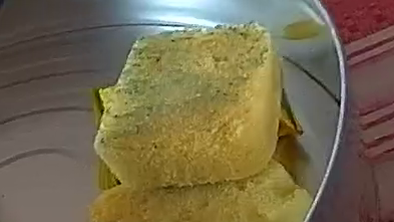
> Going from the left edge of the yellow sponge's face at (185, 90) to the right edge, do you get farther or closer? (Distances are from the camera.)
closer
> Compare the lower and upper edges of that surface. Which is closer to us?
lower
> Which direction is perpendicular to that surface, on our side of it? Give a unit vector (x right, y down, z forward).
x=-0.27, y=-0.64, z=-0.72
